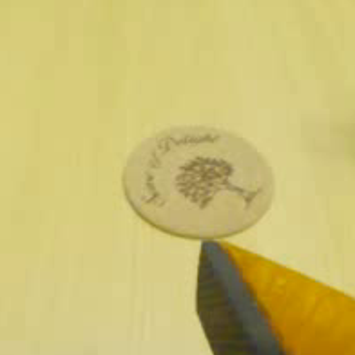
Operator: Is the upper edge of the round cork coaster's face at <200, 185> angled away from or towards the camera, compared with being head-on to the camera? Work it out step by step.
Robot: Normal (right, down, forward): (0.12, -0.60, -0.79)
Result: Away from the camera
